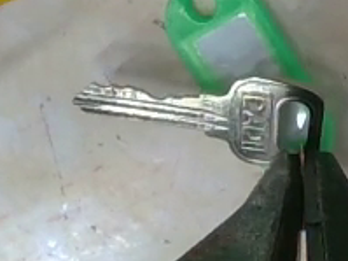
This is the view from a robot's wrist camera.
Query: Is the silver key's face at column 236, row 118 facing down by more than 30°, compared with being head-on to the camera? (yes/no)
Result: No
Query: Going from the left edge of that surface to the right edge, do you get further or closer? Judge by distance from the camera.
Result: Closer
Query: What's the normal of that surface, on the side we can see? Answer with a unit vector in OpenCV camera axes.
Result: [-0.40, 0.33, -0.86]
